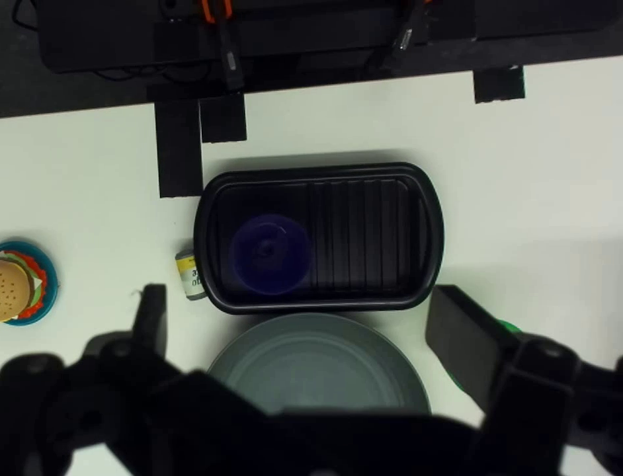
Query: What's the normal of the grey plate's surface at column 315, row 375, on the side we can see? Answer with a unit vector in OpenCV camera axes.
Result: x=0.12, y=0.12, z=-0.99
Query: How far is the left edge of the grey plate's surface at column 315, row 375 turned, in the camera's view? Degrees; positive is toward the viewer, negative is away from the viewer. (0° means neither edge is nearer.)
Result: 7
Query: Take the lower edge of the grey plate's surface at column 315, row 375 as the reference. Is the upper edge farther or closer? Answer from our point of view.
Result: closer
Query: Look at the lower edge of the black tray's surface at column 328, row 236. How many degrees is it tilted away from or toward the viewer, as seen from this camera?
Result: away from the viewer by 6 degrees
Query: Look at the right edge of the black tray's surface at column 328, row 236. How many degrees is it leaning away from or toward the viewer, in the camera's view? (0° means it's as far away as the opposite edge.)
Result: away from the viewer by 9 degrees
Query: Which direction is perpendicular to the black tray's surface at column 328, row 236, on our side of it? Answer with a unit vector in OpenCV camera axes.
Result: x=0.12, y=0.11, z=-0.99
